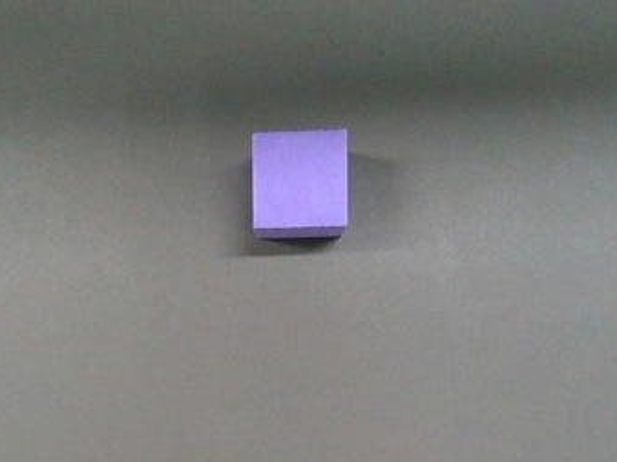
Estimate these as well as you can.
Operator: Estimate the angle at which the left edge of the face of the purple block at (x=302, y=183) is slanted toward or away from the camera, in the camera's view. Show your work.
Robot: Normal (right, down, forward): (-0.03, -0.10, -0.99)
Result: Away from the camera by 2°.
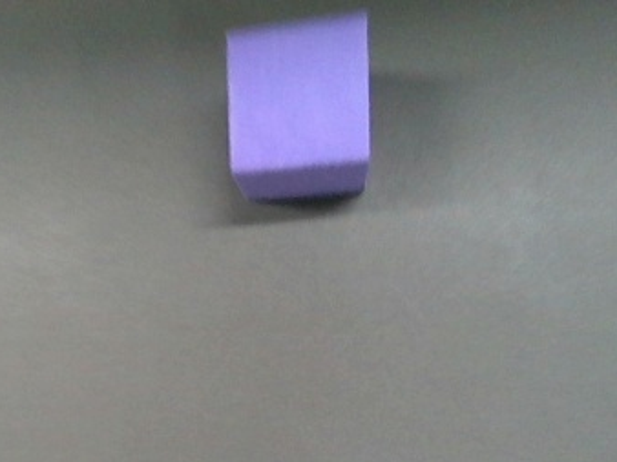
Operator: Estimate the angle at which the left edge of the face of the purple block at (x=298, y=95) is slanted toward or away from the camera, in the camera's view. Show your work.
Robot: Normal (right, down, forward): (-0.09, -0.14, -0.99)
Result: Away from the camera by 7°.
